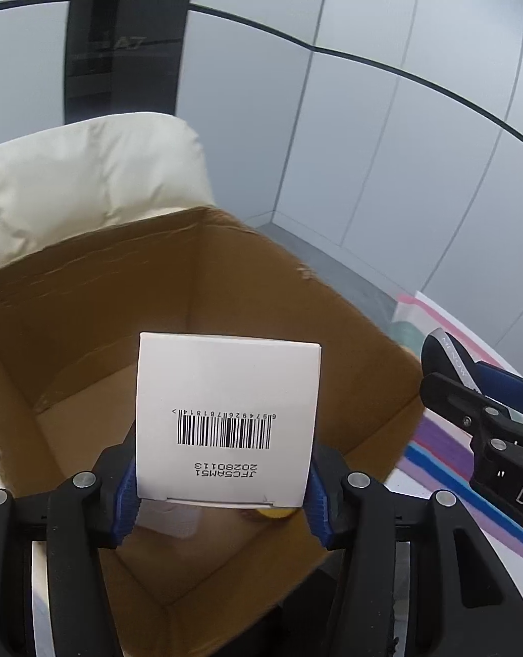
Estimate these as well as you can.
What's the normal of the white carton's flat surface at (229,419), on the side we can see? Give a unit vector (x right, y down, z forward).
(0.10, -0.10, -0.99)
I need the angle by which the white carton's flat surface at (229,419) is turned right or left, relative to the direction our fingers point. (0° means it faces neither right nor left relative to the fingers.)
3 degrees left
